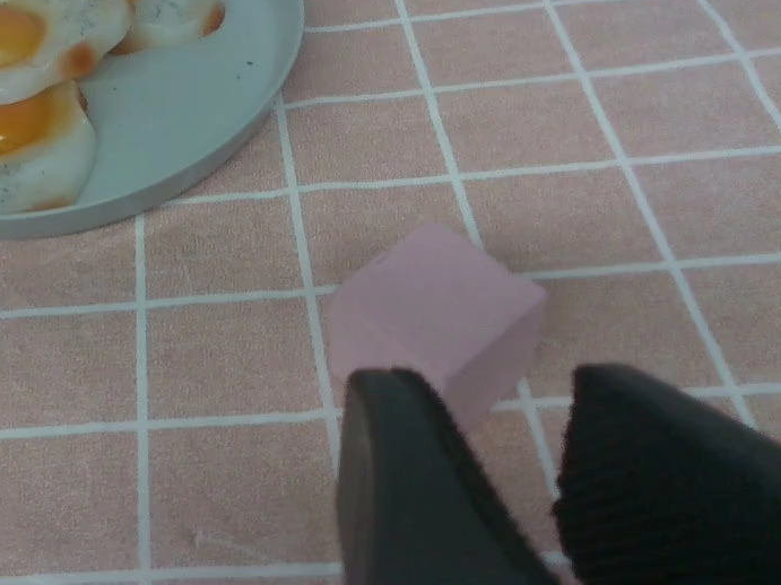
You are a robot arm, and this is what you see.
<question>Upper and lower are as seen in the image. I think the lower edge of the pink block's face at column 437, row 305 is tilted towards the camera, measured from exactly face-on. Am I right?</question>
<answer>yes</answer>
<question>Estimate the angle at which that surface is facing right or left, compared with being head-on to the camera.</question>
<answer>right by 7 deg</answer>
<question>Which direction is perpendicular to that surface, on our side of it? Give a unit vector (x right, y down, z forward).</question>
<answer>[0.06, -0.62, -0.78]</answer>
